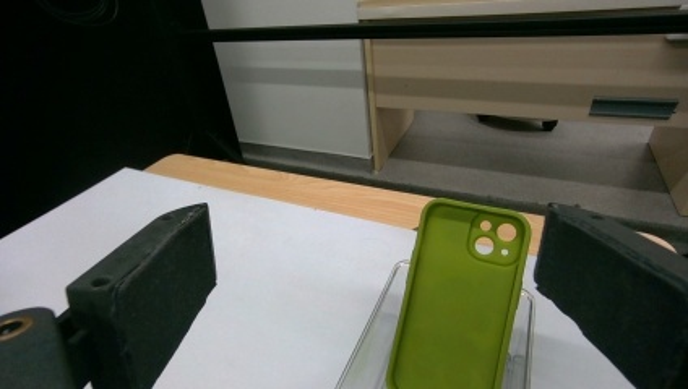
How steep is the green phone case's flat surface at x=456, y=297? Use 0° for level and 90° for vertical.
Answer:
46 degrees
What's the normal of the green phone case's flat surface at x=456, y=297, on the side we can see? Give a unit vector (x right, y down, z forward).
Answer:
x=-0.35, y=-0.18, z=-0.92
